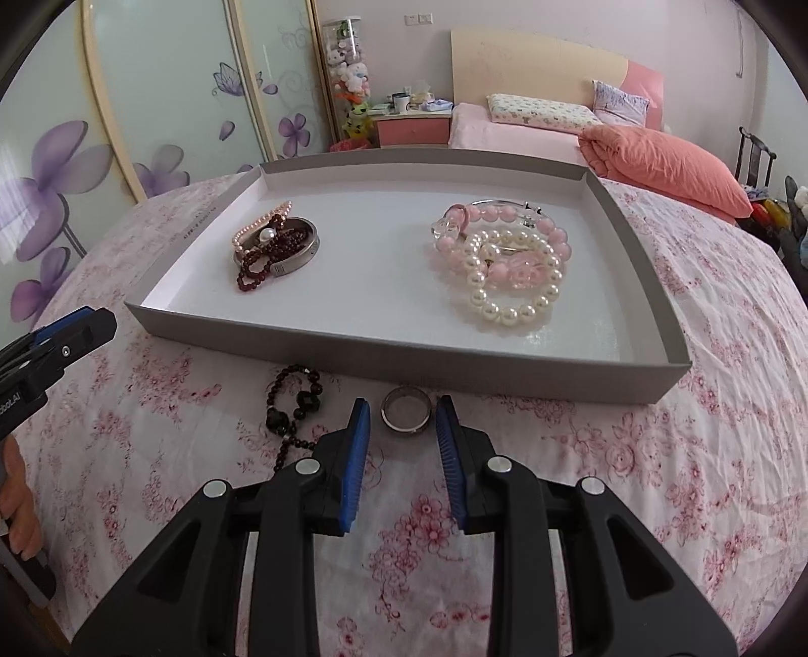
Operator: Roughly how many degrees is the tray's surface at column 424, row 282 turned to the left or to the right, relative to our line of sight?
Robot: To the left by 4 deg.
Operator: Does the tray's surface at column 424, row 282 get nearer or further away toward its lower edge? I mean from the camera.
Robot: Nearer.
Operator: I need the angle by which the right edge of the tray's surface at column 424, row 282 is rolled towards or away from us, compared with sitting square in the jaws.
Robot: Towards us by 6 deg.
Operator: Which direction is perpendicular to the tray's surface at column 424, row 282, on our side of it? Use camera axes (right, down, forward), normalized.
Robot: x=-0.09, y=-0.61, z=-0.79
